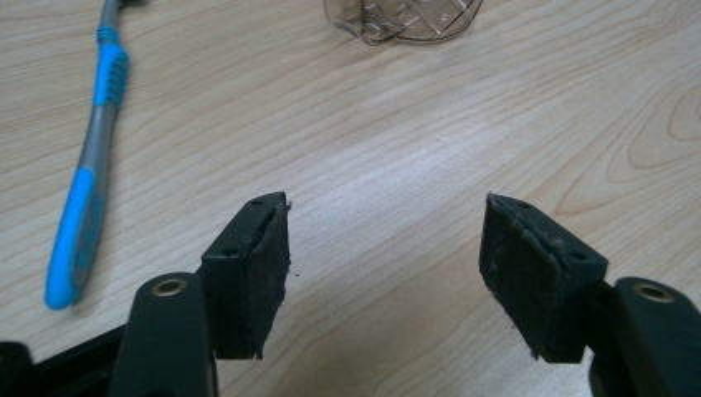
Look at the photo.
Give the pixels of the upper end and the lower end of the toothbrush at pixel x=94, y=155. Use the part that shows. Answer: x=125, y=4 and x=62, y=308
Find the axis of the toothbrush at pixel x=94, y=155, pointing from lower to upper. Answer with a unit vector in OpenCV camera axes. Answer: [-0.17, -0.87, 0.47]
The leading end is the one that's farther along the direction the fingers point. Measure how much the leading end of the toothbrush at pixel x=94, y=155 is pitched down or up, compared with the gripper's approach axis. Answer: Up by 43 deg
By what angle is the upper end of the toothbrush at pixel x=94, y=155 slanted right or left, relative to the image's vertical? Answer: Right by 12 deg
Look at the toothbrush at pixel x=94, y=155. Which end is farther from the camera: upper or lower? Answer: Upper
